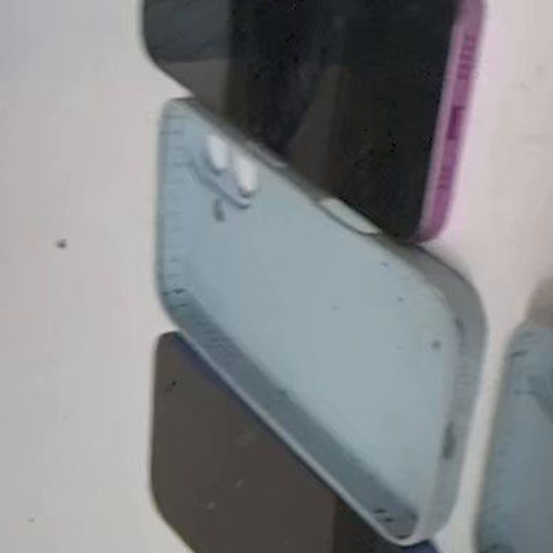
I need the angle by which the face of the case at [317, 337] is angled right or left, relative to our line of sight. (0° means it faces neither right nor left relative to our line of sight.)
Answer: Left by 61°
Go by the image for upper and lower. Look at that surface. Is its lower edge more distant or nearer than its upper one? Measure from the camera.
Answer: More distant
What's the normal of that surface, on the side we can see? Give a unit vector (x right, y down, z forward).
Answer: [-0.87, 0.16, -0.46]
